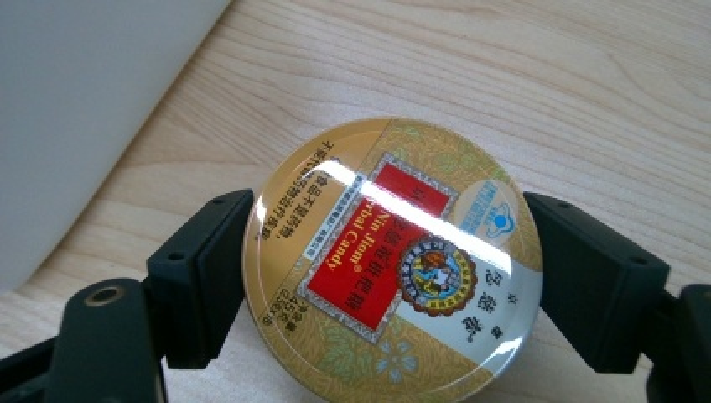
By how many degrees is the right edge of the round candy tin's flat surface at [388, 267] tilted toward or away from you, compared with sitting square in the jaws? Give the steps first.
Normal (right, down, forward): (0.01, -0.25, -0.97)
Line between the fingertips: (1.00, 0.01, 0.01)
Result: 0 deg
